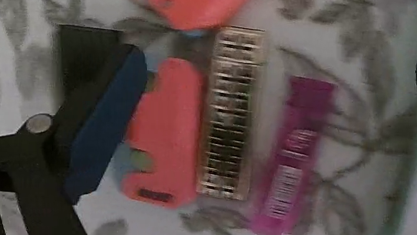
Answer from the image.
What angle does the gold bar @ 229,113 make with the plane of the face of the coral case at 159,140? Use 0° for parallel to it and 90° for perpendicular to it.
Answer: 1 degree
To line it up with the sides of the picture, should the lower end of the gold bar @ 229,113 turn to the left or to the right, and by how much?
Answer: turn it 7 degrees right
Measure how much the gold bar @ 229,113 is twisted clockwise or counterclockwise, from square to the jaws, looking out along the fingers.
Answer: 8 degrees CW
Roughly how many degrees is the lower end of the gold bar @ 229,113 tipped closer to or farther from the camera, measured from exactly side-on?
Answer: 6 degrees farther
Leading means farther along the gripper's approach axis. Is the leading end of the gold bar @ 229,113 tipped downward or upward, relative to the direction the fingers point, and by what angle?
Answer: 53 degrees up
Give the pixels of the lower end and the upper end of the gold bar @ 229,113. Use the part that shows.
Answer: 219,199 and 240,26
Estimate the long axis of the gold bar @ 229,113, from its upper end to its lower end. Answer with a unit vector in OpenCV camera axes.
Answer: [-0.13, 0.98, 0.11]
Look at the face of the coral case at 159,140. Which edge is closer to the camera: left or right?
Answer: right
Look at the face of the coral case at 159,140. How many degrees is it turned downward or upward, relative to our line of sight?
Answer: 6 degrees down
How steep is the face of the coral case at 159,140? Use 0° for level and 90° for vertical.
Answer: 4 degrees
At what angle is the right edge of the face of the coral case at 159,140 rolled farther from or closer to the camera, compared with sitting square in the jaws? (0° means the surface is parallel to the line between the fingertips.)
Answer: 6 degrees closer
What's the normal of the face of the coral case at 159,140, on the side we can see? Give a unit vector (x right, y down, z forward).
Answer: [-0.28, 0.05, -0.96]
